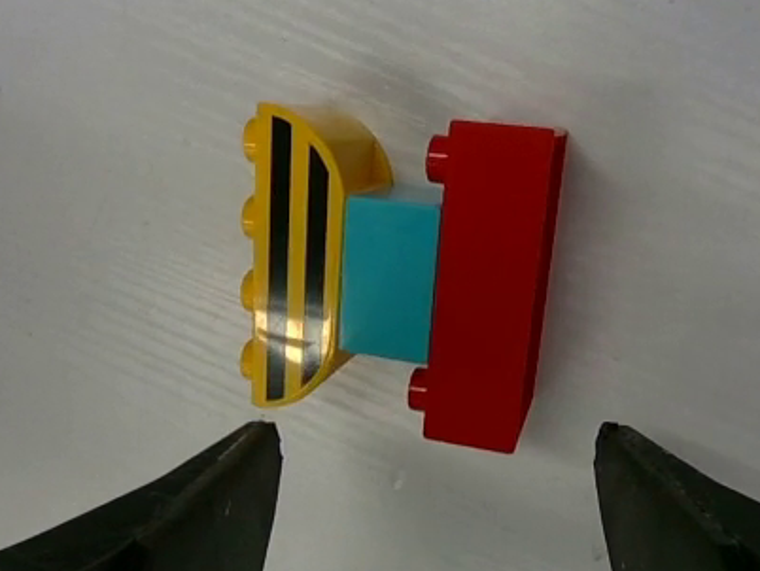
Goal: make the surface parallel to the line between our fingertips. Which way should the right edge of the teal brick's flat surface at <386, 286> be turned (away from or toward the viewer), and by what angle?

turn it 13 degrees away from the viewer

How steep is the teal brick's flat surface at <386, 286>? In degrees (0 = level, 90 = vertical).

0 degrees

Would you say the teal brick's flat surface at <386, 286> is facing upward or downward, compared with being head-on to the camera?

downward

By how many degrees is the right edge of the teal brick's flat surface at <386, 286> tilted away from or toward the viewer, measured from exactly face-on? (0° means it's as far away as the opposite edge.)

18 degrees toward the viewer

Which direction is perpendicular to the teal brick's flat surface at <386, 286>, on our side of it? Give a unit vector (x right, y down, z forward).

[-0.31, 0.21, -0.93]

